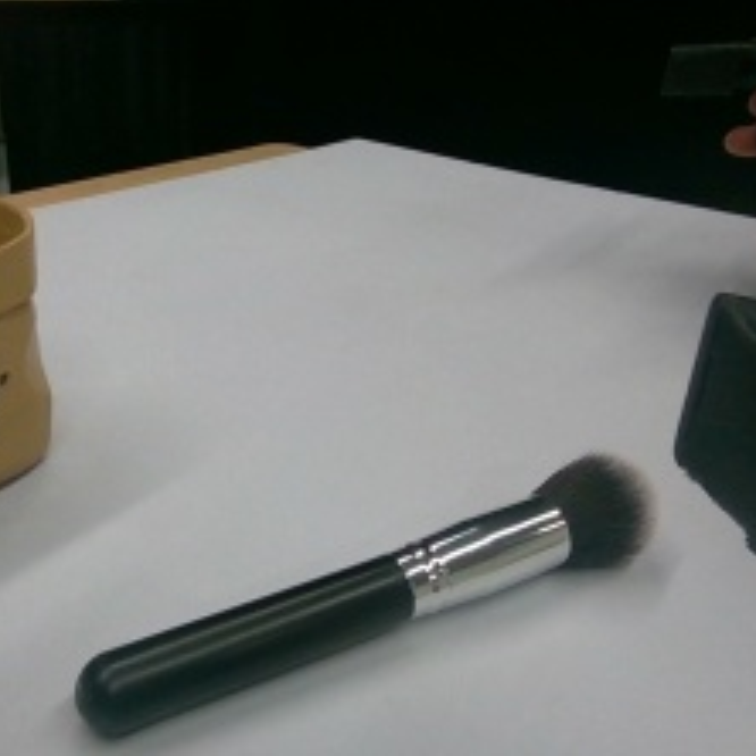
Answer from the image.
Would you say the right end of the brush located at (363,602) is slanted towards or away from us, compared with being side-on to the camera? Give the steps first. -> Ends: right (647,494); left (78,708)
Axis, left to right (right, down, forward): x=0.84, y=-0.21, z=0.51
Result: away
